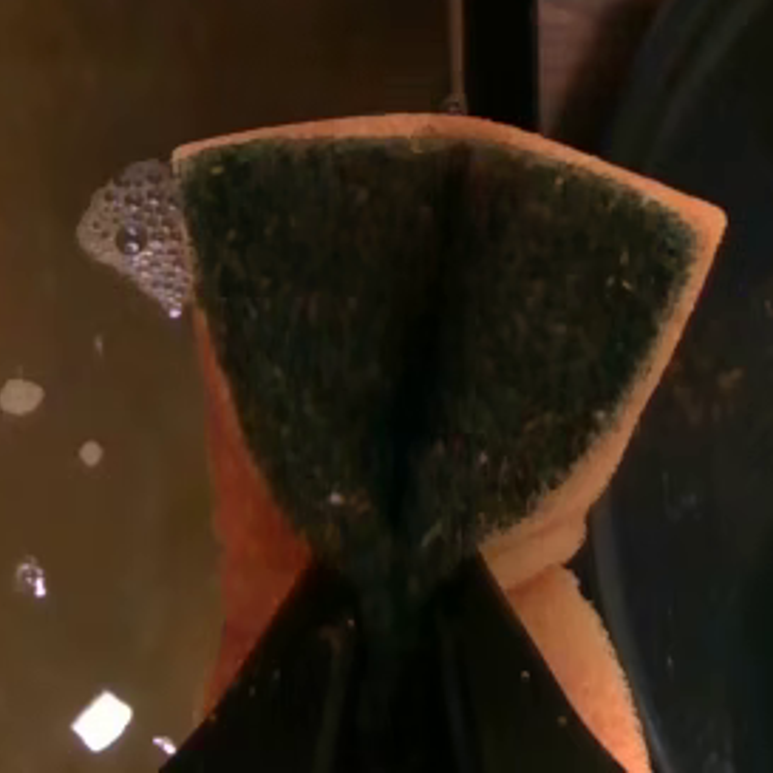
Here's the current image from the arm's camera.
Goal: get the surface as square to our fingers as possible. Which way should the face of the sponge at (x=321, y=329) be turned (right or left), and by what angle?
Turn it 3° right.

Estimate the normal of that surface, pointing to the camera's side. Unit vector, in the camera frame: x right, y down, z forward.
x=-0.04, y=0.01, z=-1.00

